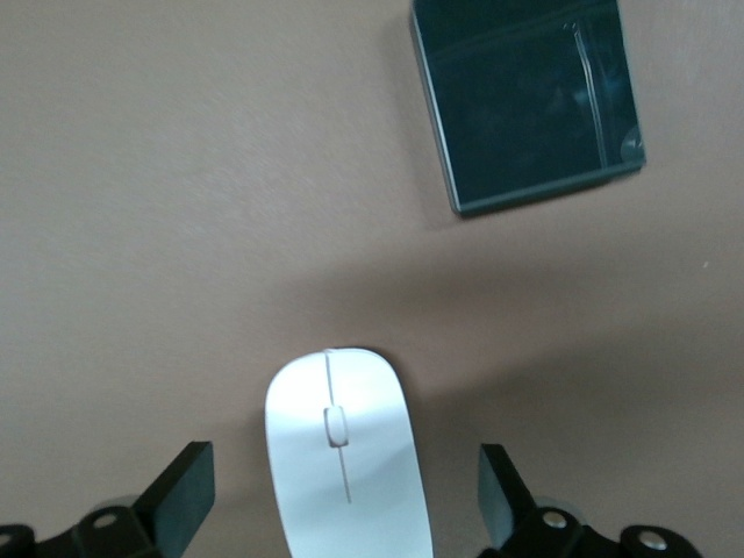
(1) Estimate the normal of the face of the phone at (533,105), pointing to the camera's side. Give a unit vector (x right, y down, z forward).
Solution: x=0.00, y=0.07, z=-1.00
